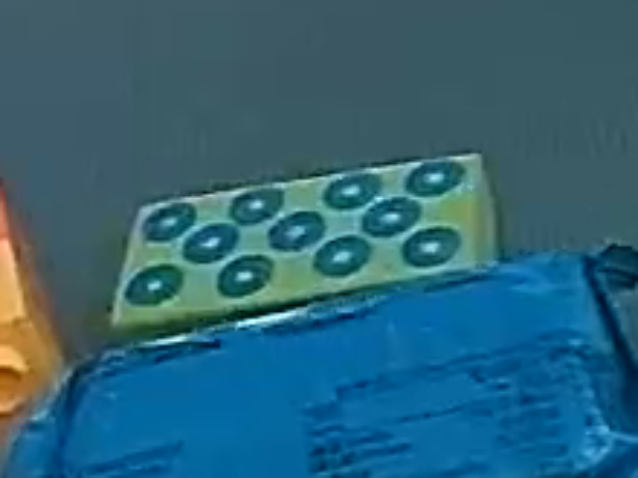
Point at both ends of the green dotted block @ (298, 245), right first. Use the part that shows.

(497, 210) and (100, 283)

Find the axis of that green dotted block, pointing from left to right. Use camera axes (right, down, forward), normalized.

[0.97, -0.16, -0.19]

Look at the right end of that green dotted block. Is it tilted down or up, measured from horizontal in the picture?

up

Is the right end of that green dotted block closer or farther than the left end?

closer

